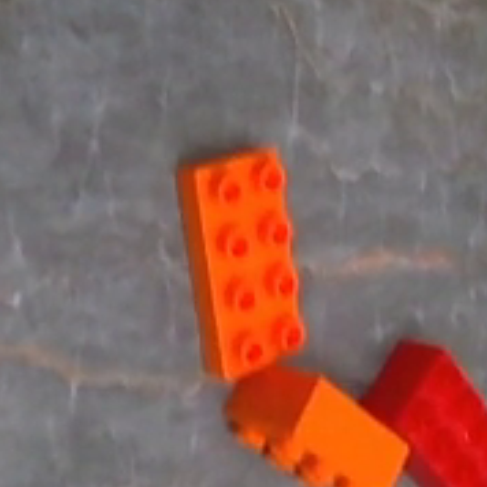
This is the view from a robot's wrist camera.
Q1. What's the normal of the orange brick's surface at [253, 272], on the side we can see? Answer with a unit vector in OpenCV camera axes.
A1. [0.61, 0.07, -0.79]

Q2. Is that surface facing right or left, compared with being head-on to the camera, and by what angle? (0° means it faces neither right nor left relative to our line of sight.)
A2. right by 39°

